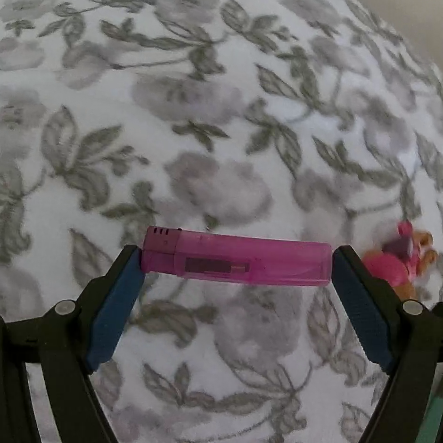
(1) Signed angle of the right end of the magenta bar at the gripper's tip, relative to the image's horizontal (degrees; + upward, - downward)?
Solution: -6
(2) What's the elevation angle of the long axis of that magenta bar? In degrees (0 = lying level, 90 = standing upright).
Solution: 11 degrees
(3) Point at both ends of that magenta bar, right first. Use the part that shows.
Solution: x=331, y=266 and x=142, y=246
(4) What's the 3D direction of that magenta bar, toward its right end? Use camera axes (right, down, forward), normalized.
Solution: (0.99, 0.11, -0.02)
